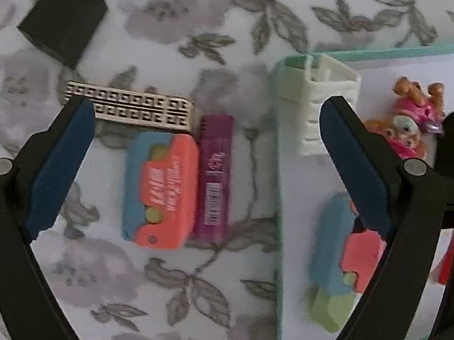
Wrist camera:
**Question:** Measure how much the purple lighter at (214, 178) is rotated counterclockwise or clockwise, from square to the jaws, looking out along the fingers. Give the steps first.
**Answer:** Ends: upper (216, 114); lower (211, 242)
Axis, lower to upper (right, down, forward): (0.03, -1.00, -0.03)
Fingers: (-0.07, -0.68, 0.73)
Result: Clockwise by 3 degrees

